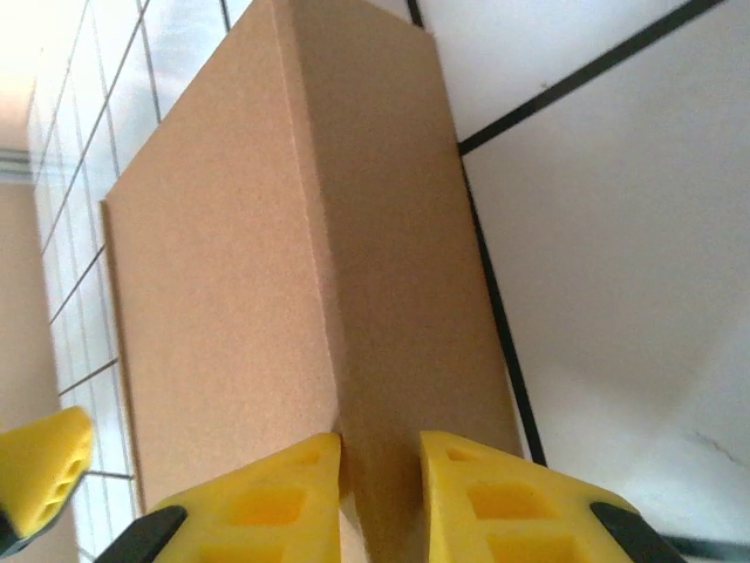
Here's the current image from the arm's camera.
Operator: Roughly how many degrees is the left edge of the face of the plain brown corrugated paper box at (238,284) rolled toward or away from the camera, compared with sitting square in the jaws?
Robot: 45° away
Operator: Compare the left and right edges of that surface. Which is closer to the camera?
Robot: Right
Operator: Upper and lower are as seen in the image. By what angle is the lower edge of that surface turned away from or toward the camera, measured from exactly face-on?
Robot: 6° away
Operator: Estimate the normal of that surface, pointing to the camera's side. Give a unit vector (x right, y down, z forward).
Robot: (-0.72, 0.04, -0.69)
